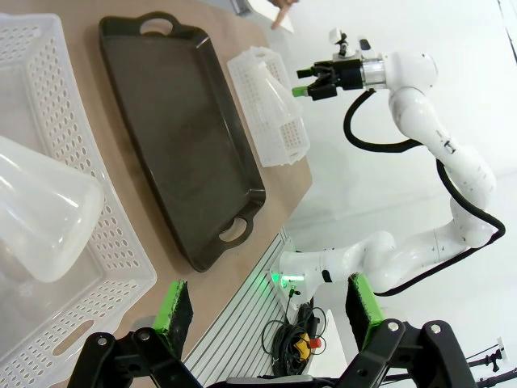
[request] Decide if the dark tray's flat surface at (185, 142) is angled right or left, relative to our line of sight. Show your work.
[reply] Normal (right, down, forward): (0.87, -0.19, -0.45)
Result: right
